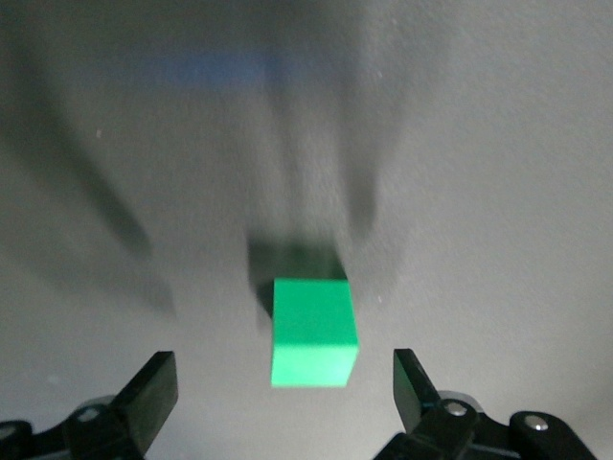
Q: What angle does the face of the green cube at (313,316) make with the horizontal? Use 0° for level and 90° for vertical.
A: 87°.
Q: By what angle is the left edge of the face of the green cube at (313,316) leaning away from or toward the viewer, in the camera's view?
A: 7° toward the viewer.
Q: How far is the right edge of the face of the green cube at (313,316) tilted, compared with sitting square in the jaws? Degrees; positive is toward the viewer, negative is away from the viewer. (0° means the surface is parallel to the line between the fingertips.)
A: -6
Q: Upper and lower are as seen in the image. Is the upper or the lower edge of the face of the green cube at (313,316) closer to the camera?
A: The lower edge.
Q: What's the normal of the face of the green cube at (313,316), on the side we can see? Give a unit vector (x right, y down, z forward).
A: (0.09, -0.71, -0.70)
